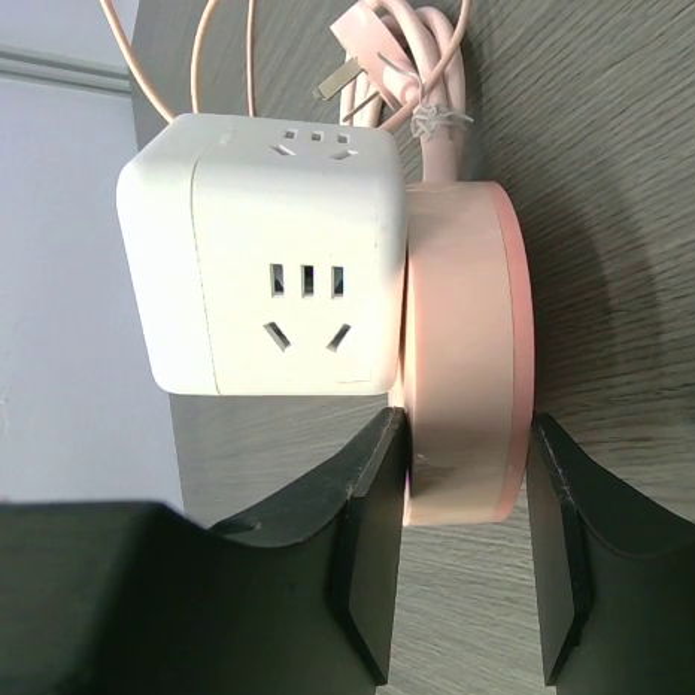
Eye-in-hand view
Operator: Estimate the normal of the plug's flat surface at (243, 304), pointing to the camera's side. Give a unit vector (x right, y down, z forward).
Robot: x=-0.02, y=0.53, z=-0.85
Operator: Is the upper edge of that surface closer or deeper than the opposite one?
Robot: closer
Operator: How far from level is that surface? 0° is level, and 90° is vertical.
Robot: 65 degrees
